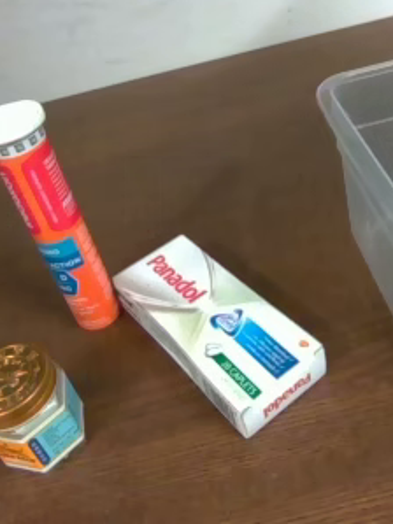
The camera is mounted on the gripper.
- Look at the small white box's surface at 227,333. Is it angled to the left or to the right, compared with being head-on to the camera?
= to the left
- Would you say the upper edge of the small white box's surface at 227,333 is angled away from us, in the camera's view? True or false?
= true
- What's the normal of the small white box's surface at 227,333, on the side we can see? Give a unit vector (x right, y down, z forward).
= [-0.20, -0.70, -0.69]
